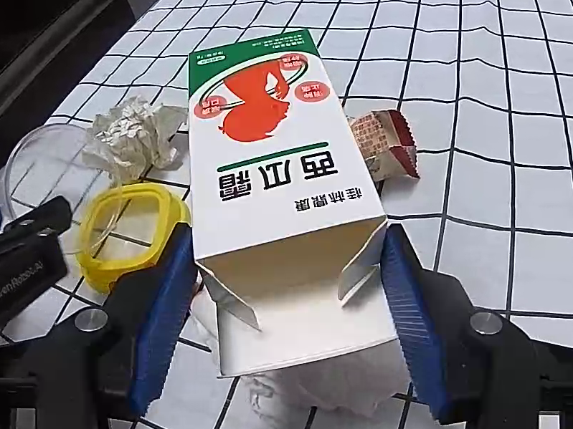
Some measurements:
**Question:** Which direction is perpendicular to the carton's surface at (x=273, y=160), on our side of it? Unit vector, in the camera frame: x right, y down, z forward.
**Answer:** [-0.19, -0.58, -0.79]

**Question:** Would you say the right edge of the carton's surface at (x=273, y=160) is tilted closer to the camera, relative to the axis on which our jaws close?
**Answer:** yes

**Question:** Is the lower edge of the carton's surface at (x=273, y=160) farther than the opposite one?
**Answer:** no

